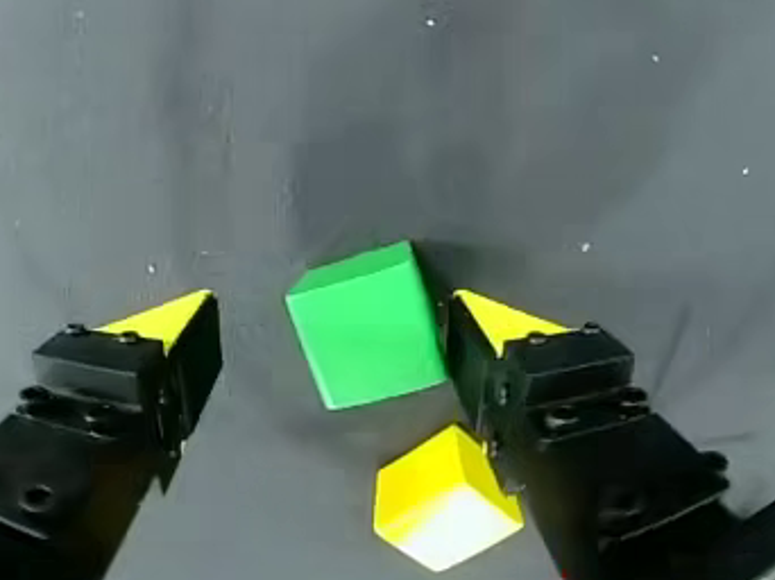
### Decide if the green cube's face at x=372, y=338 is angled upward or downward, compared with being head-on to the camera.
Downward

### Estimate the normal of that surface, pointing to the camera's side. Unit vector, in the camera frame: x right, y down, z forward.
(-0.02, 0.27, -0.96)

